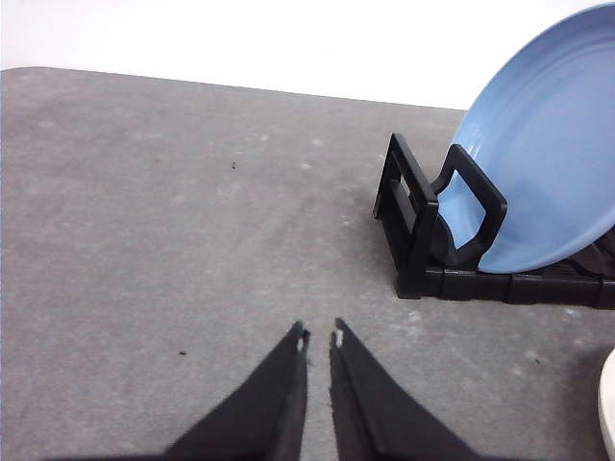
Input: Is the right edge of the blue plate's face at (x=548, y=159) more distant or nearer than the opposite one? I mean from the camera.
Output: nearer
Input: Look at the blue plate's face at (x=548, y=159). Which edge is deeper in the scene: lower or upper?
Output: upper
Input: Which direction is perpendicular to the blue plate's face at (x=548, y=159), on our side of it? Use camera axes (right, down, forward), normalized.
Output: [-0.91, -0.35, -0.23]
